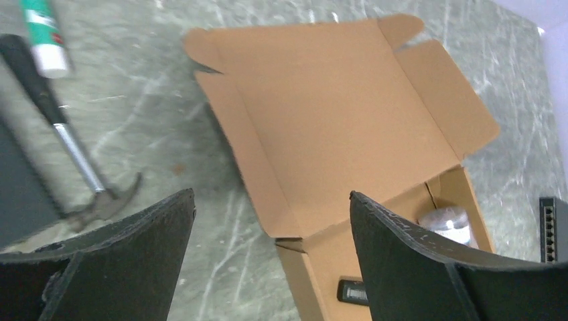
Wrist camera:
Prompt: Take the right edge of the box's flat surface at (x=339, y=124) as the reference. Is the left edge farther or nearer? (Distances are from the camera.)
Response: Nearer.

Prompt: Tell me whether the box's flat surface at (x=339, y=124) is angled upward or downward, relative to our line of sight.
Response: Up.

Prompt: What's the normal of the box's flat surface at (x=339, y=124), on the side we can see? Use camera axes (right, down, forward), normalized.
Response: [0.35, -0.37, -0.86]

